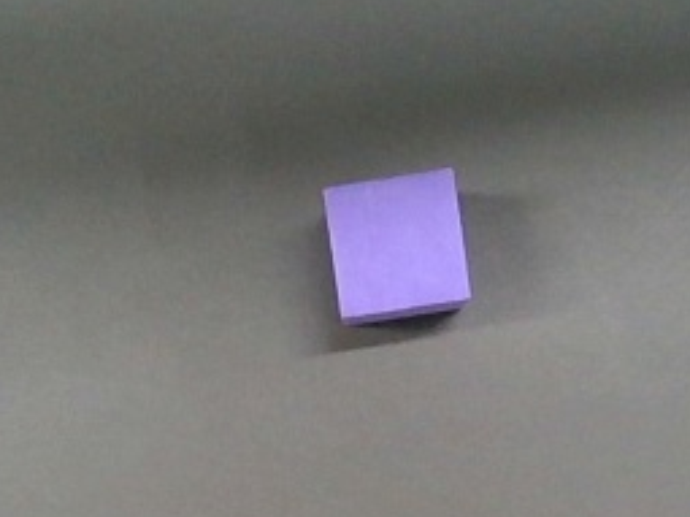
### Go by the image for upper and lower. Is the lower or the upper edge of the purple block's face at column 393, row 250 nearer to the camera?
lower

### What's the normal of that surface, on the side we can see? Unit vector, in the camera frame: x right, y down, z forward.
(-0.04, -0.15, -0.99)

